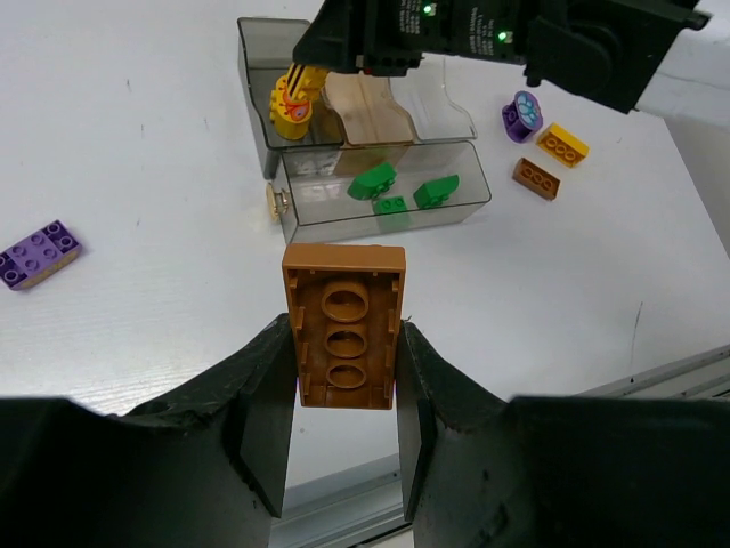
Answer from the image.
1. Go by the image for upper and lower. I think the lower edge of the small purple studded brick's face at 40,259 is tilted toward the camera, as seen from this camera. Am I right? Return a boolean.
True
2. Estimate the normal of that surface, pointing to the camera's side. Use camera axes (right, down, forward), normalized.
x=0.34, y=-0.28, z=-0.90
